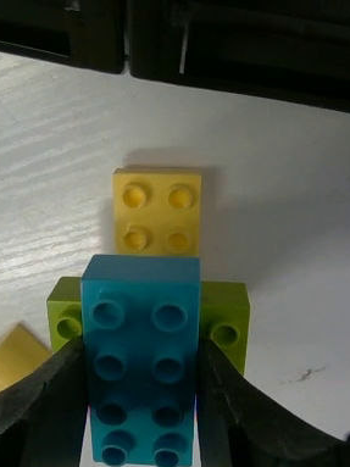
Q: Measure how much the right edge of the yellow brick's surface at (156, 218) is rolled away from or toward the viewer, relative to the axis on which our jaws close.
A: toward the viewer by 5°
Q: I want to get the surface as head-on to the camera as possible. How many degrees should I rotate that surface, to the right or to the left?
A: turn it to the right by 6°
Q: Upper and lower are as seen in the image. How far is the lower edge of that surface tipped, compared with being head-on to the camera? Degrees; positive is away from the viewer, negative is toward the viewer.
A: 15
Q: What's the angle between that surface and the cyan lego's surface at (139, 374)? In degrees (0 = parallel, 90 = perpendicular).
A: 2°
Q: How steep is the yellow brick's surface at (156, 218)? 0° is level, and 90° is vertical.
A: 3°
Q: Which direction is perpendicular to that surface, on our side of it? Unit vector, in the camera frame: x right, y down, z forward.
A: x=-0.07, y=0.29, z=-0.96
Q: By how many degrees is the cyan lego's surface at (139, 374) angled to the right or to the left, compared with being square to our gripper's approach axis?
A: to the left by 3°
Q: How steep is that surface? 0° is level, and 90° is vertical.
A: 2°
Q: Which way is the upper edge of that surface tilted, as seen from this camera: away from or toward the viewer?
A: toward the viewer
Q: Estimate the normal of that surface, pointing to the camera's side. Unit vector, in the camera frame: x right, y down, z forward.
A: x=-0.02, y=0.30, z=-0.95
